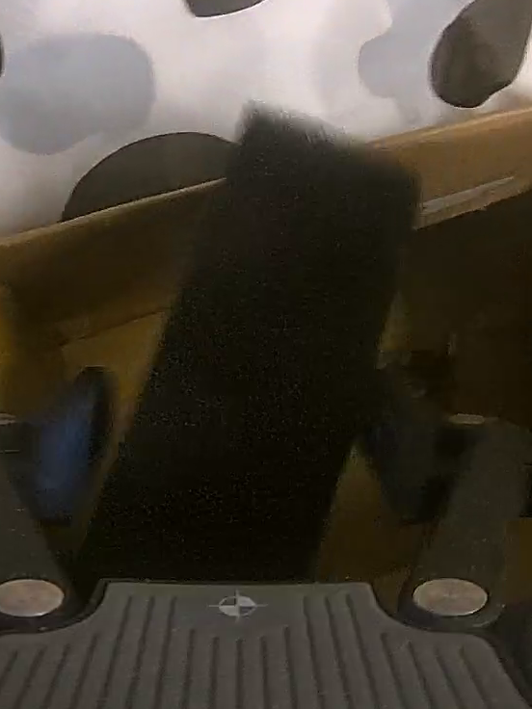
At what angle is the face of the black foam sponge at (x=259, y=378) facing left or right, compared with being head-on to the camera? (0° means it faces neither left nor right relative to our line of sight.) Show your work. Normal (right, down, forward): [0.13, -0.29, -0.95]
Result: 7 degrees right
